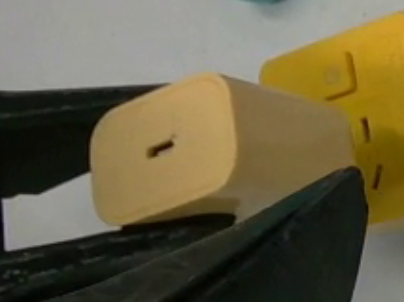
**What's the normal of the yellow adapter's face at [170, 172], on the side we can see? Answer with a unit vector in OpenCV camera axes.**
(-0.71, -0.06, -0.70)

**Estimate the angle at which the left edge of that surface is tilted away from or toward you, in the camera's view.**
48 degrees away.

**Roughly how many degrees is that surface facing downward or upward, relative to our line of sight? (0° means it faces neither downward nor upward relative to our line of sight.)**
3 degrees up.

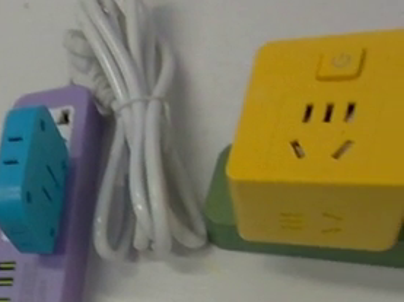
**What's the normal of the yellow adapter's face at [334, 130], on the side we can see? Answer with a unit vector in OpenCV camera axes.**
(-0.19, -0.48, -0.85)

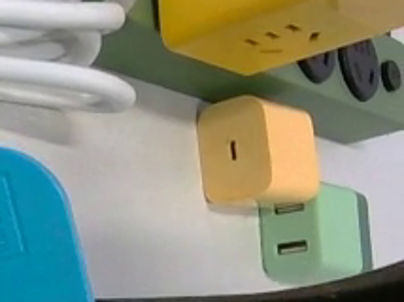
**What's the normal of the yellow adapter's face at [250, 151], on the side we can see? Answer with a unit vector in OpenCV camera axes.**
(-0.43, -0.07, -0.90)

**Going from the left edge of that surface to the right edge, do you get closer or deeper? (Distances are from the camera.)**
Closer.

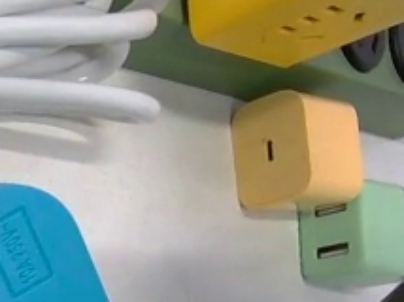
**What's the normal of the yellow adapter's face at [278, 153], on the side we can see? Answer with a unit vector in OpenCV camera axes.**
(-0.48, -0.07, -0.88)

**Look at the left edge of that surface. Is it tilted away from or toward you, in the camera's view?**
Away.

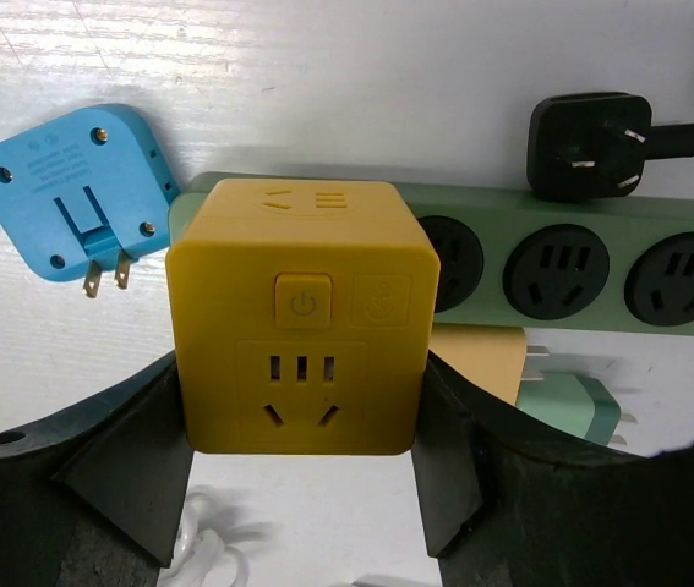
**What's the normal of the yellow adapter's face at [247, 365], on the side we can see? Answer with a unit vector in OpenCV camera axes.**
(0.09, 0.41, -0.91)

